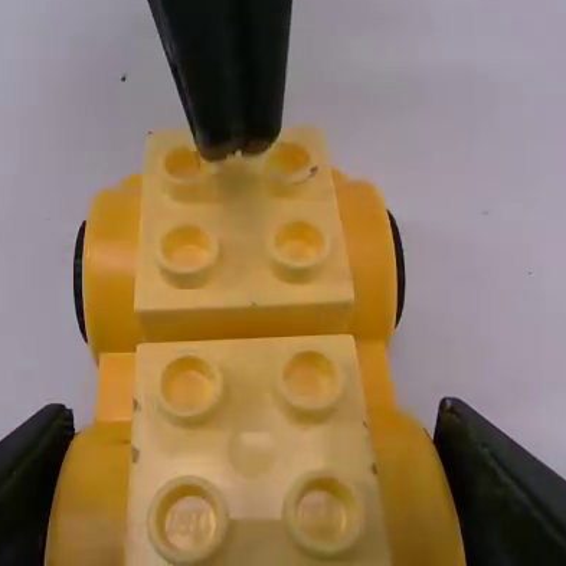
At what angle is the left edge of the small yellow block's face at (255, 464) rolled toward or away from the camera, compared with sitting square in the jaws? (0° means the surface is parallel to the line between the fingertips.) 0 degrees
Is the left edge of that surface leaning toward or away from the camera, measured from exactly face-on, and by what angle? 0 degrees
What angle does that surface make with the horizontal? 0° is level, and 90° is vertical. 1 degree
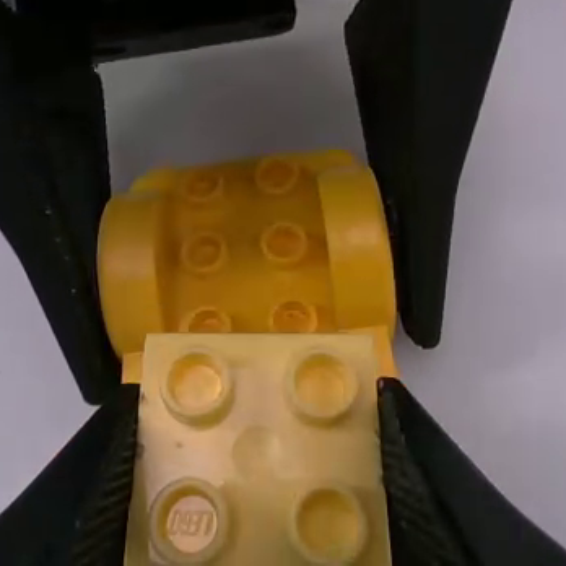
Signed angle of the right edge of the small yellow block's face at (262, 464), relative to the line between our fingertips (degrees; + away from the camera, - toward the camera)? 1
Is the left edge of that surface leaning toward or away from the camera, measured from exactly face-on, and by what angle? toward the camera by 1 degree
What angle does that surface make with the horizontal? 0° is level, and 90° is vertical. 7 degrees
